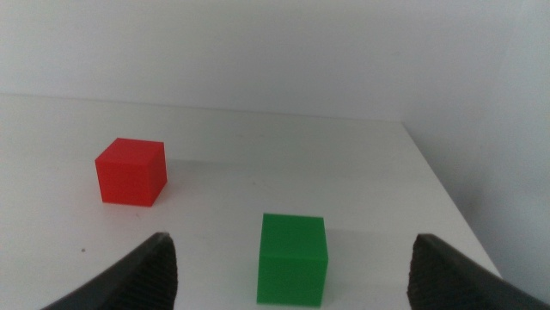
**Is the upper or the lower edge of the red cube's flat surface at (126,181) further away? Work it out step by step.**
Normal (right, down, forward): (-0.06, 0.49, -0.87)
Result: lower

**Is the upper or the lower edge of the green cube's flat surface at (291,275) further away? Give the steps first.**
Normal (right, down, forward): (-0.03, 0.50, -0.87)
Result: lower

